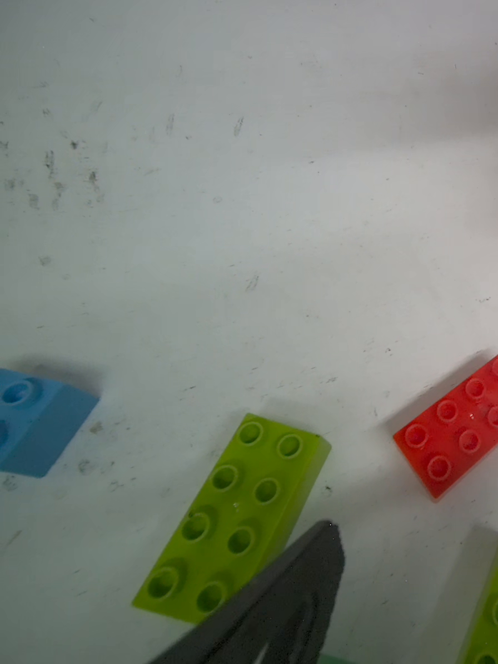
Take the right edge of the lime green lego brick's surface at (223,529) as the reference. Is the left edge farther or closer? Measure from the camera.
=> farther
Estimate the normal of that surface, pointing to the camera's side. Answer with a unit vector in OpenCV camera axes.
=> x=-0.37, y=-0.51, z=-0.77
